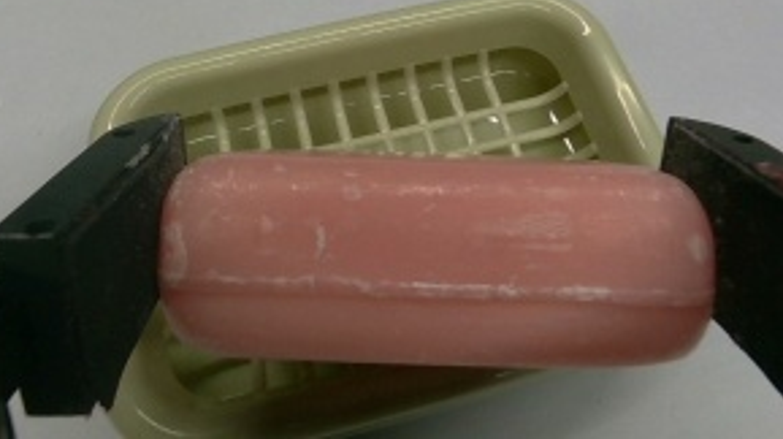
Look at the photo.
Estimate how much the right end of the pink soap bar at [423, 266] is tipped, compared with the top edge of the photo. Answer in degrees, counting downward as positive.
5
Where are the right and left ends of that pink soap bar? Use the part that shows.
[715, 291] and [159, 241]
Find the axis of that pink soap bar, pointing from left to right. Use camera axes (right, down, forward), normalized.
(1.00, 0.08, 0.03)
